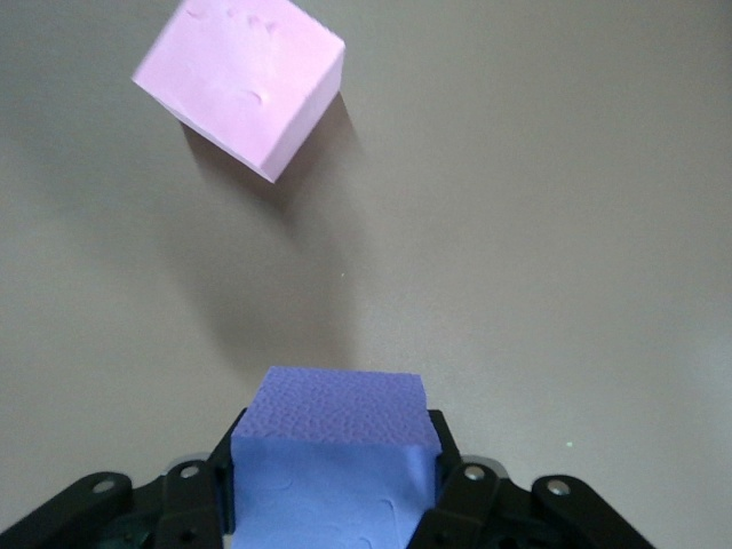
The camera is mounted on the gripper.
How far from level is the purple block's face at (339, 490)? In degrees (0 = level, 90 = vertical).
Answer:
5 degrees.
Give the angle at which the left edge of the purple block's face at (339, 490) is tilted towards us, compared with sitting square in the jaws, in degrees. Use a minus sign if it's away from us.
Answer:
2
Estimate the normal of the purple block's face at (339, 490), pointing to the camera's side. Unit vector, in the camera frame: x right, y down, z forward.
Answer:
[0.03, 0.05, -1.00]
